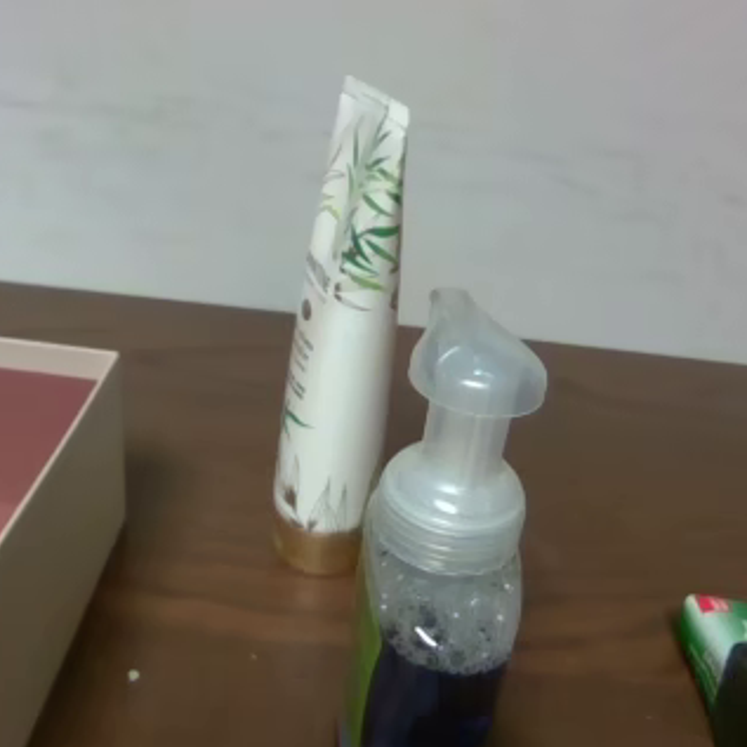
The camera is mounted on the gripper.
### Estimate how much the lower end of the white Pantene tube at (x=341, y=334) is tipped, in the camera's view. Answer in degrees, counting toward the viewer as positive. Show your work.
Ends: lower (x=313, y=572); upper (x=372, y=81)
Axis, upper to lower (right, down, forward): [-0.13, 0.91, 0.39]
Result: -23

